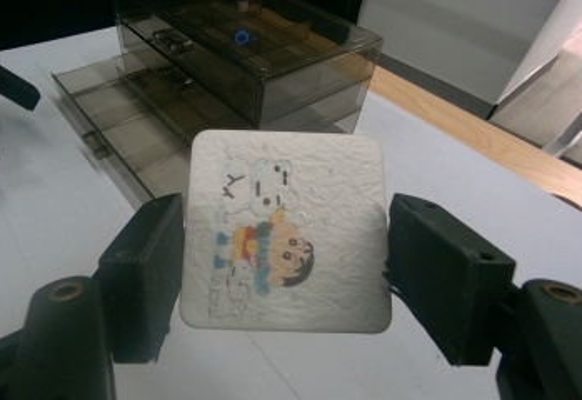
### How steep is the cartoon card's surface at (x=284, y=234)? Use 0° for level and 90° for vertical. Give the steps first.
Normal (right, down, forward): x=0.13, y=-0.30, z=-0.95
Up: x=0.13, y=-0.66, z=-0.74
Result: 24°.

